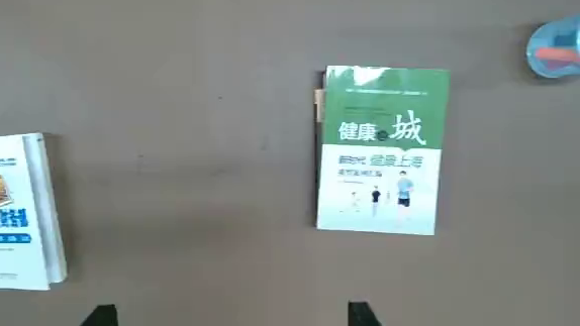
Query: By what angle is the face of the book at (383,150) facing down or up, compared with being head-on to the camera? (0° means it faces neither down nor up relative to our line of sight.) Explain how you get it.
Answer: Normal (right, down, forward): (0.04, 0.10, -0.99)
Result: 4 degrees down
